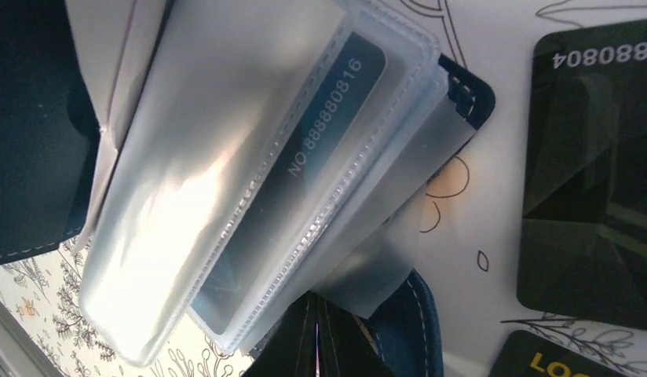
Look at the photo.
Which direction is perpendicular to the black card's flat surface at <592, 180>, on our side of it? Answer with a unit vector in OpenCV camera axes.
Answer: x=-0.47, y=0.16, z=-0.87
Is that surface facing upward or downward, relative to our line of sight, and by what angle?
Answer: 8 deg down
